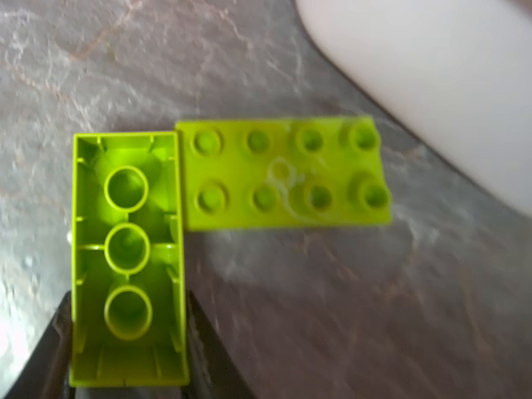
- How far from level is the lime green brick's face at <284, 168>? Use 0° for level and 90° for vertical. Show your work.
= Normal (right, down, forward): x=0.40, y=-0.04, z=-0.91
Up: x=0.43, y=-0.05, z=-0.90
Result: 2 deg
